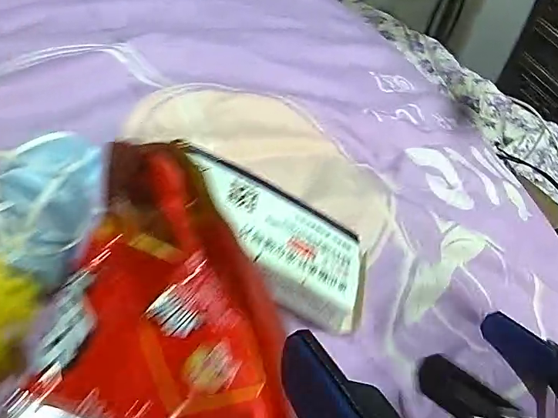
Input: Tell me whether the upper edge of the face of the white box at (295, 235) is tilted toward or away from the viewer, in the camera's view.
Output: Away.
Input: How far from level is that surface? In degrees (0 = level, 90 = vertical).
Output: 11°.
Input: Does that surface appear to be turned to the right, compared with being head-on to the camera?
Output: Yes.
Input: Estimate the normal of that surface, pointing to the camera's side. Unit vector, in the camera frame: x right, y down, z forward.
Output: x=0.52, y=-0.53, z=-0.66
